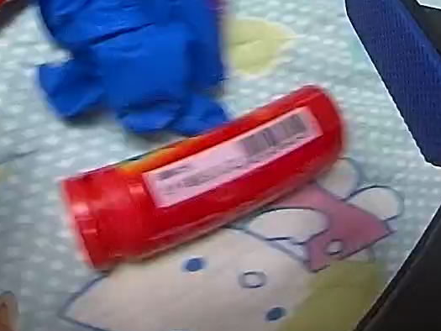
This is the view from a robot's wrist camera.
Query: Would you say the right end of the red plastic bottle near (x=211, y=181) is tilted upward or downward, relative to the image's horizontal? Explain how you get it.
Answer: Ends: right (x=340, y=110); left (x=73, y=235)
Result: Upward.
